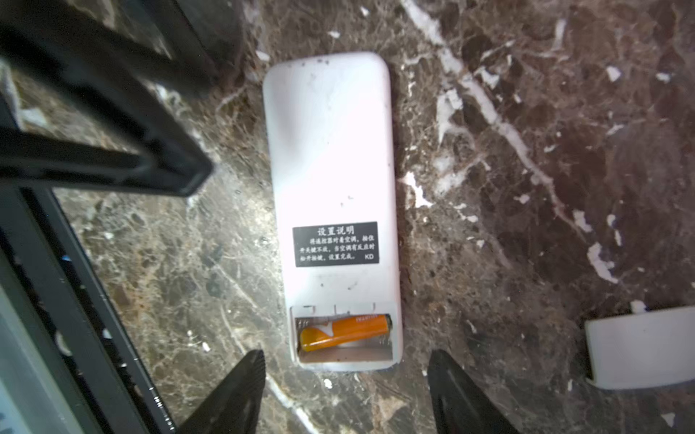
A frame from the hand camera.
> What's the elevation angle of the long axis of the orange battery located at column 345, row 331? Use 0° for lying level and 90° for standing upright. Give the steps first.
Ends: right column 389, row 322; left column 299, row 341
Axis, left to right (right, down, forward): (0.97, -0.23, -0.06)
Up: (-0.07, 0.11, -0.99)
Result: 2 deg.
